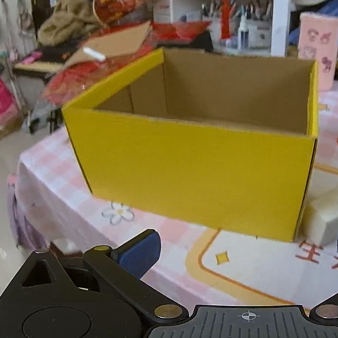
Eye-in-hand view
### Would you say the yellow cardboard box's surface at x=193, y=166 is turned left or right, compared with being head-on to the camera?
Left.

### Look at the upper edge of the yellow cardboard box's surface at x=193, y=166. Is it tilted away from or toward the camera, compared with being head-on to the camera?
Toward the camera.

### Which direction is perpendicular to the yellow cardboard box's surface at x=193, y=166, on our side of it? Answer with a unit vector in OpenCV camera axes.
[-0.46, 0.58, -0.68]

